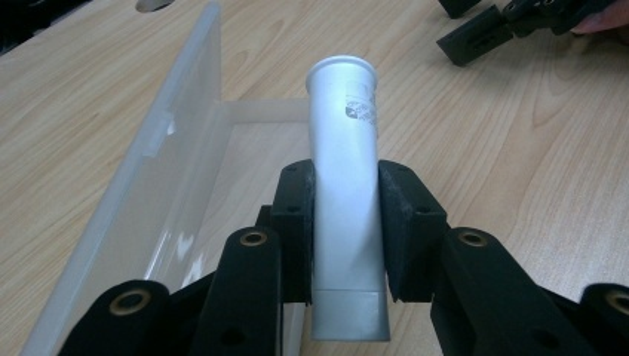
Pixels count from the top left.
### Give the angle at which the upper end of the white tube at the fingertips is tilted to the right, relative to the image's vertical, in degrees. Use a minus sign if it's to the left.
-2

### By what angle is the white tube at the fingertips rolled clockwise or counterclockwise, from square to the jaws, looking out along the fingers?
0 deg

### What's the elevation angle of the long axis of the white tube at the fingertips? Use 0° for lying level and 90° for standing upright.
13 deg

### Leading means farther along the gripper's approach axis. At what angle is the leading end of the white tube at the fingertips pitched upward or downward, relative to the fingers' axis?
53 deg up

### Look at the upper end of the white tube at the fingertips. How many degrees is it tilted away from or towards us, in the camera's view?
20 deg away

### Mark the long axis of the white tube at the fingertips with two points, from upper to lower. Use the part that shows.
342,56 and 350,340

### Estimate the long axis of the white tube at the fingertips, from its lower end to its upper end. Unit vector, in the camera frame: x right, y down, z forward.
[0.00, -0.94, 0.34]

